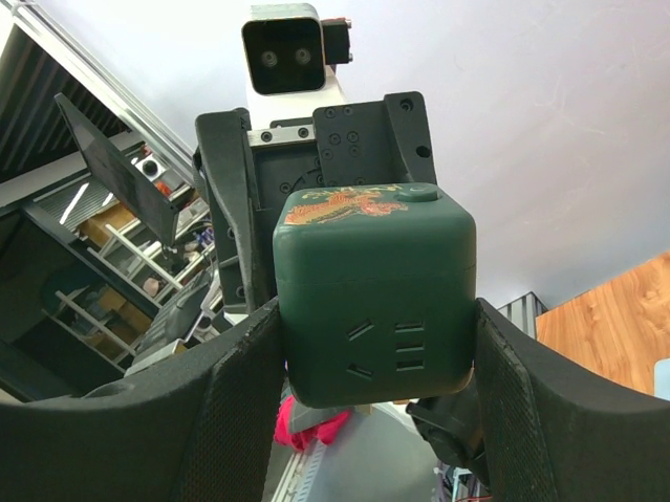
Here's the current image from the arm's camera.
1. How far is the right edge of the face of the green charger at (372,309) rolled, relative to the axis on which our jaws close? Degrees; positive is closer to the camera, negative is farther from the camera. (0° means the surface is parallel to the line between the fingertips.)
-6
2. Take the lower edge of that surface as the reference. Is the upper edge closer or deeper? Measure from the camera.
closer
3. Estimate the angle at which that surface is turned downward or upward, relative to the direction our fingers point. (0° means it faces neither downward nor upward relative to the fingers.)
34° up
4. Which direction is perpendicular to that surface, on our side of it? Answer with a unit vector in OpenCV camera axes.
x=-0.04, y=0.28, z=-0.96
